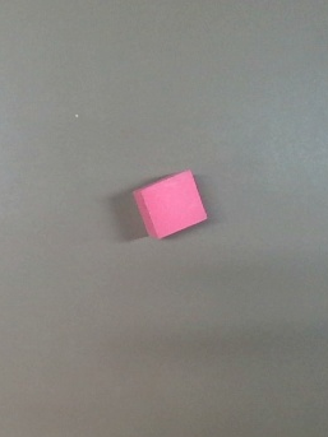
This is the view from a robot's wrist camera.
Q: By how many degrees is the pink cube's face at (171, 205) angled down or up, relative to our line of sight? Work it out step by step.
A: Normal (right, down, forward): (0.15, 0.02, -0.99)
Result: 0°
